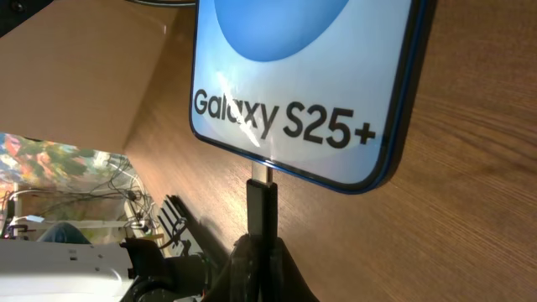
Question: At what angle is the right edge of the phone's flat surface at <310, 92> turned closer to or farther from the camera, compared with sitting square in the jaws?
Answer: 42 degrees closer

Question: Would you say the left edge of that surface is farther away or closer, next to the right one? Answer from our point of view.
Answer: farther away

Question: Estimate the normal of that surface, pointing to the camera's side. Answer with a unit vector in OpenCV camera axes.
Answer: (-0.66, 0.06, -0.75)

